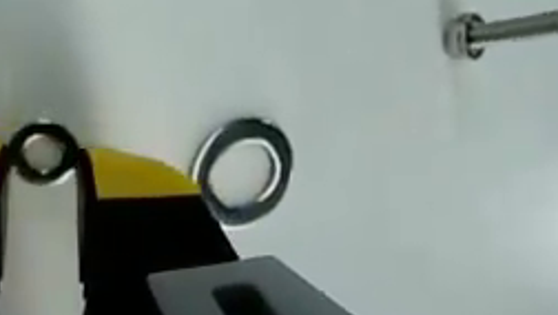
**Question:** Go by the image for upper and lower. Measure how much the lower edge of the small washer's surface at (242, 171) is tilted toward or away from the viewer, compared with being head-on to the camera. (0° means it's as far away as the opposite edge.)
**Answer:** away by 16 degrees

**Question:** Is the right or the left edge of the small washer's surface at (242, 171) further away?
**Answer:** right

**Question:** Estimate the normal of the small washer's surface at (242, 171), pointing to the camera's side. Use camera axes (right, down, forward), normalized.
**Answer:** [0.52, 0.22, -0.83]

